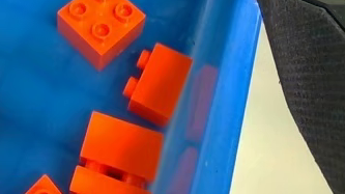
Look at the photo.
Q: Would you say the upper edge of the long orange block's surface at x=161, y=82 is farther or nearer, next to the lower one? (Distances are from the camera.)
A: farther
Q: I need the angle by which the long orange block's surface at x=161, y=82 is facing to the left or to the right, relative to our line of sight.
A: 10 degrees right
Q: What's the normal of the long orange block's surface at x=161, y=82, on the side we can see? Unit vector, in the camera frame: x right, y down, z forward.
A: [0.18, -0.35, -0.92]
